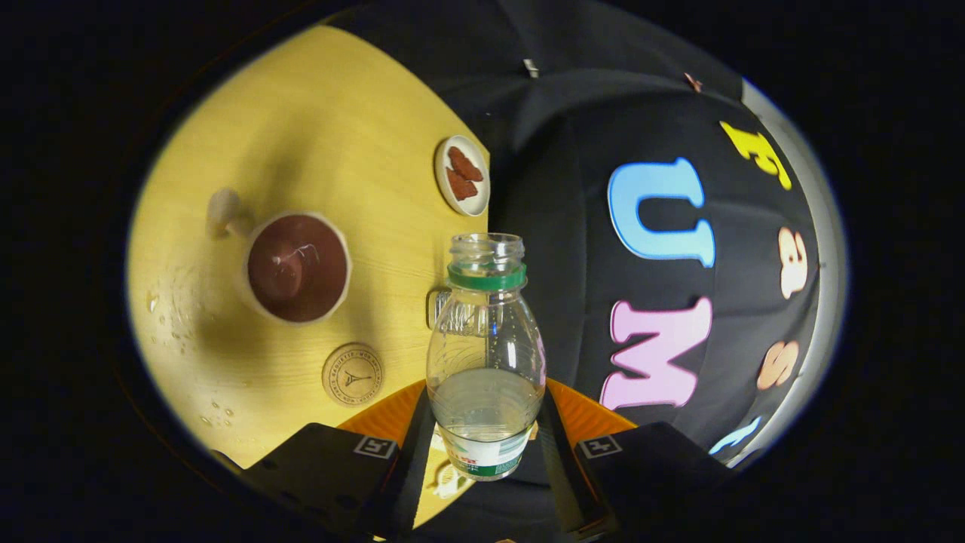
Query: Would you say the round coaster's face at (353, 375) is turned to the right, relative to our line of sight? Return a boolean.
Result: true
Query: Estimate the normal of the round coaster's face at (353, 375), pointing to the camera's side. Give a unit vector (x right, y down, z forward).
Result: [0.89, -0.13, -0.45]
